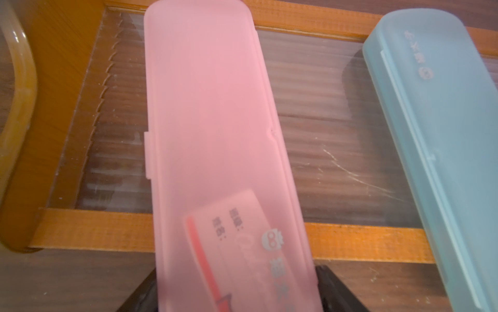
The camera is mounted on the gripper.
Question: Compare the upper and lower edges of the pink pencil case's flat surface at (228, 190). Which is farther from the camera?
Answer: Upper

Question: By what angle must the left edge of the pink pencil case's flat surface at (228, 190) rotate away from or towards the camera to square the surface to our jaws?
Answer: Turn it away from the camera by 4°

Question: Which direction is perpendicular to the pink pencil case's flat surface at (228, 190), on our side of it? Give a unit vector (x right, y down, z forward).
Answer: [0.07, -0.41, -0.91]

